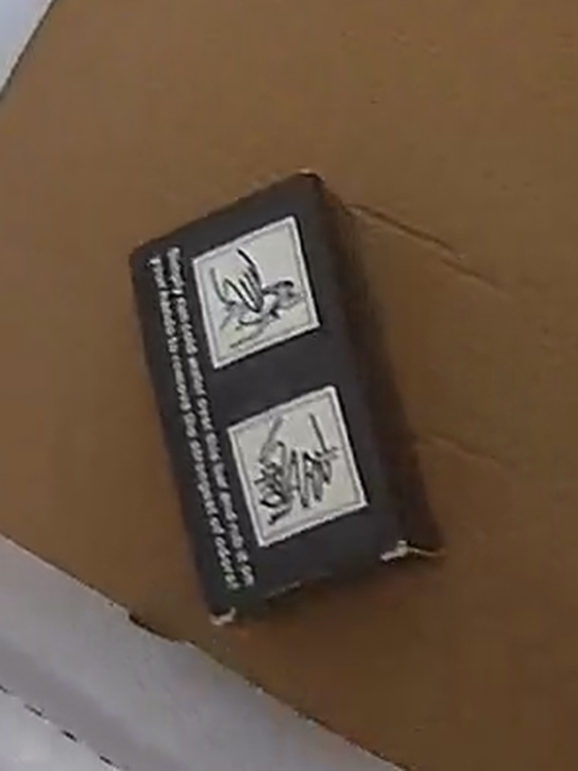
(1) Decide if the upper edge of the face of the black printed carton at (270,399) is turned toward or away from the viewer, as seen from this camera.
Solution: away from the viewer
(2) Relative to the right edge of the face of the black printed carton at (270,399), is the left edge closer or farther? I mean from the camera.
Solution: farther
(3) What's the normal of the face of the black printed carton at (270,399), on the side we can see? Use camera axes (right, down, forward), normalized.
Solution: [-0.38, -0.19, -0.90]
